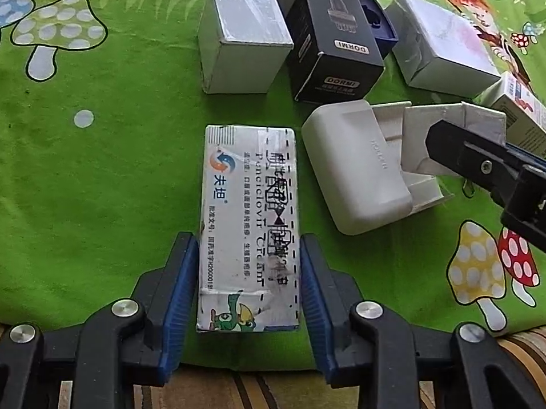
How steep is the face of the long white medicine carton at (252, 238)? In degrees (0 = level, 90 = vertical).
10 degrees
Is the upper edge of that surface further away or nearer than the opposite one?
further away
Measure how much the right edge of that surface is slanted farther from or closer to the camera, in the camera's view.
farther by 7 degrees
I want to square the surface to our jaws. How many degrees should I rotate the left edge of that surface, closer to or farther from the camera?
turn it farther from the camera by 5 degrees
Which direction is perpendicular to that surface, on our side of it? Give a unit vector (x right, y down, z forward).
[0.18, -0.27, -0.95]
